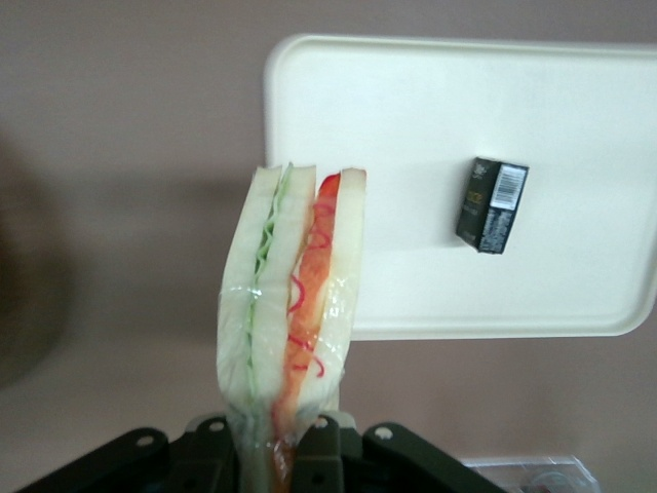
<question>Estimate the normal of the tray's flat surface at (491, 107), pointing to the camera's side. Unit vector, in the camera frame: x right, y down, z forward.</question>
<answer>(0.05, 0.29, -0.96)</answer>
